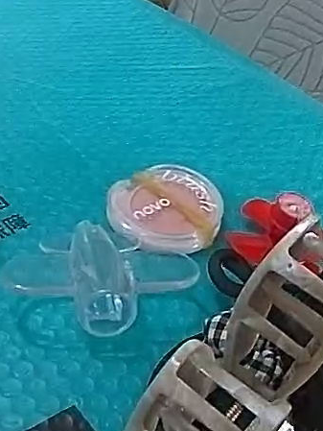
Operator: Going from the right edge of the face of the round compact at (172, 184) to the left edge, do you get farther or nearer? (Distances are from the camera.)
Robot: nearer
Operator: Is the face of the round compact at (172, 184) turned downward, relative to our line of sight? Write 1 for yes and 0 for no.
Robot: 0
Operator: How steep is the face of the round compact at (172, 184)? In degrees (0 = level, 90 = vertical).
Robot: 6 deg
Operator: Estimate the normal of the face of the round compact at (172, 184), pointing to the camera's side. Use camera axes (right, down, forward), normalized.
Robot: x=0.11, y=-0.70, z=-0.71
